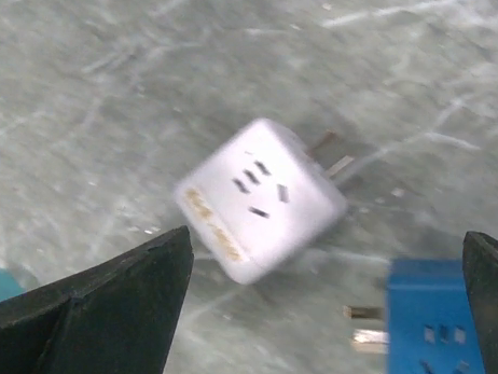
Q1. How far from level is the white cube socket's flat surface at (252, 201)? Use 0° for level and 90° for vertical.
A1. 2°

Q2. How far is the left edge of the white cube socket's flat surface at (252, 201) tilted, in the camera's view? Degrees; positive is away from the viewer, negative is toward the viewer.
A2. 17

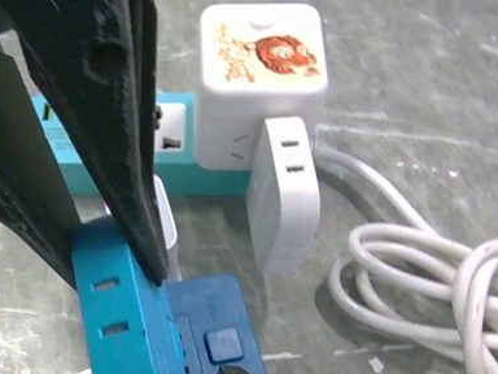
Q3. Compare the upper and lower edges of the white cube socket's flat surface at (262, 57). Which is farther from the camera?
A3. Upper

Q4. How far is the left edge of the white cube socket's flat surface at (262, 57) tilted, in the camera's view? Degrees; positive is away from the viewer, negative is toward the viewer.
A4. -9

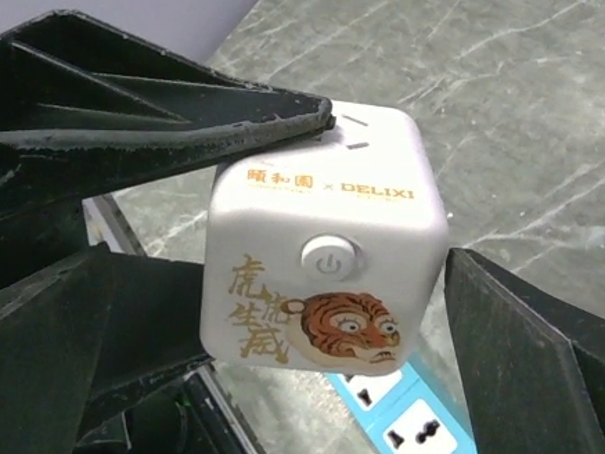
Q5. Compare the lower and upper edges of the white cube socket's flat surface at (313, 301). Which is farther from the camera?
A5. Lower

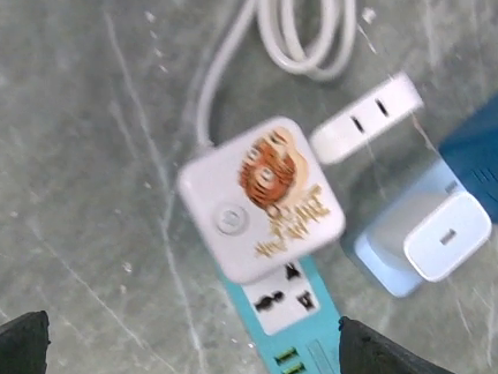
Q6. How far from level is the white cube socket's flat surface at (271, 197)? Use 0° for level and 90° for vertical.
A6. 2°

